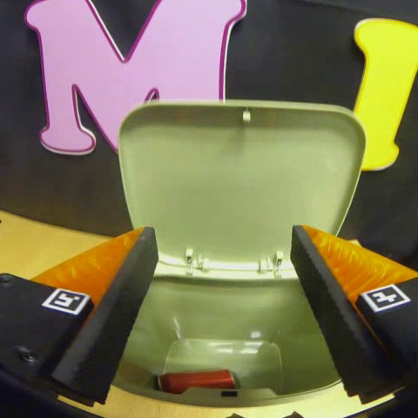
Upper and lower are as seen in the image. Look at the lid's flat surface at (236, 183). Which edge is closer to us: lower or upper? Upper.
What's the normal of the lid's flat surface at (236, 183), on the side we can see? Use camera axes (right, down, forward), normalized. x=-0.09, y=0.61, z=-0.78
